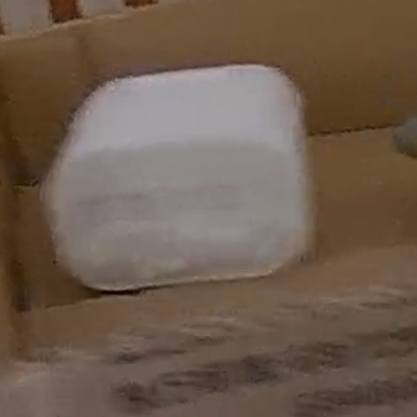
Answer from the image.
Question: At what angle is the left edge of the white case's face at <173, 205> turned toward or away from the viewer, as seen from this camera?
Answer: 2 degrees away.

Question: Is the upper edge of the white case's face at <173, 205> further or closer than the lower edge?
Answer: Closer.

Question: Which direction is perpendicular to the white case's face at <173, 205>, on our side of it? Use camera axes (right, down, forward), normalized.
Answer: [-0.01, 0.27, -0.96]

